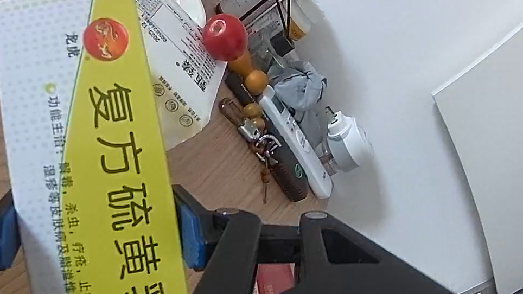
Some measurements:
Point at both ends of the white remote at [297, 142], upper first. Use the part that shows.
[262, 89] and [329, 196]
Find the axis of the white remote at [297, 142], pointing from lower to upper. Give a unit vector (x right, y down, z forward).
[-0.55, -0.80, -0.24]
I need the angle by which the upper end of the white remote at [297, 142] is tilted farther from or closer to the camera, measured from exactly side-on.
closer by 17 degrees
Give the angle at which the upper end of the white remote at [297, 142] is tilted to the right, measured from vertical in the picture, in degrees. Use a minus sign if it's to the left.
-32
